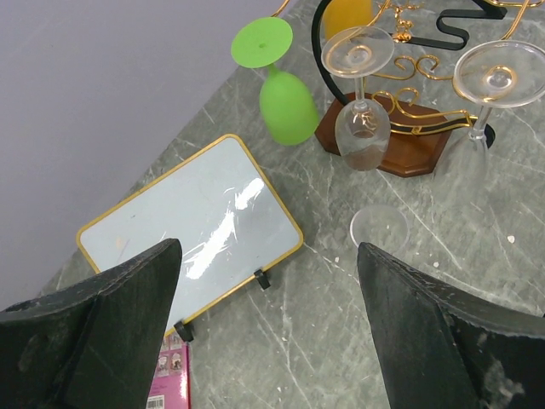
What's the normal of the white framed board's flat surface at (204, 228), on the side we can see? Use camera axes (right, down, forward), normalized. (0.06, 0.01, -1.00)
